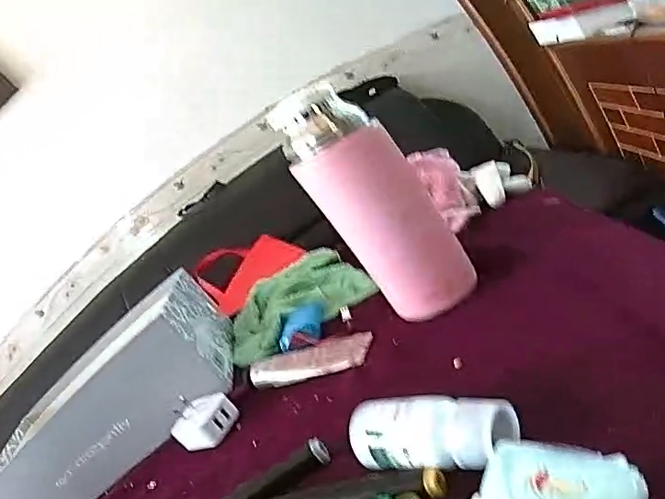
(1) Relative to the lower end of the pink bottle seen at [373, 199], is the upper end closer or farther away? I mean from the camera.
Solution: Closer.
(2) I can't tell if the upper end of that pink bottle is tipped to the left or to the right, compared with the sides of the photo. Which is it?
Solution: To the left.
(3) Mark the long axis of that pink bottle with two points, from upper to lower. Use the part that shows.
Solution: [296, 92] and [442, 312]
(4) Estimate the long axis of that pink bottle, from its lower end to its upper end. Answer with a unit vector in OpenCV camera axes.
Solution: x=-0.53, y=-0.82, z=-0.20
